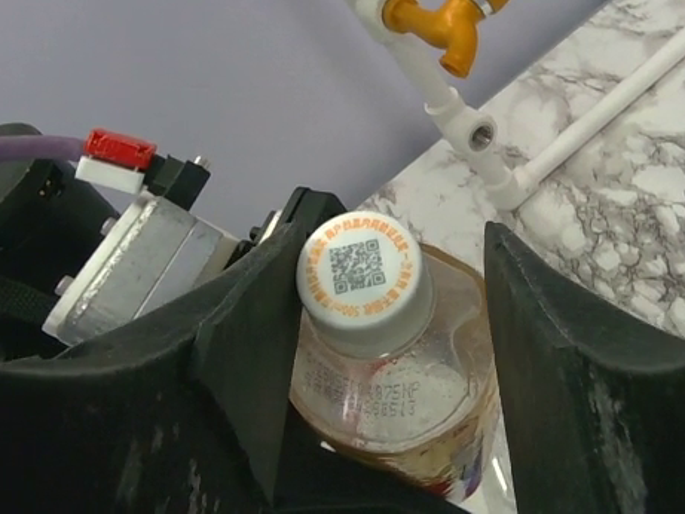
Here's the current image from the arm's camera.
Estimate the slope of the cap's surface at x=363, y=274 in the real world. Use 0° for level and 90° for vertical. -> 26 deg.
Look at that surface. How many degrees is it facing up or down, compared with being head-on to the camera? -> Up by 19 deg.
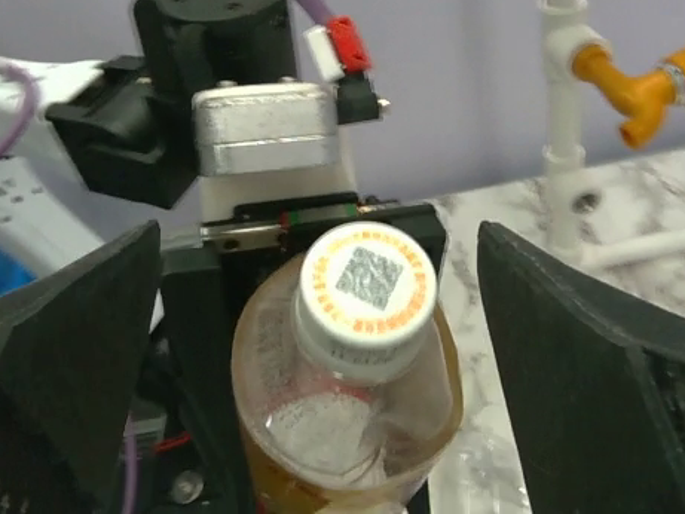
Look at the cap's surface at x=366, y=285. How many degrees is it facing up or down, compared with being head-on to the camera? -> Up by 22 deg.
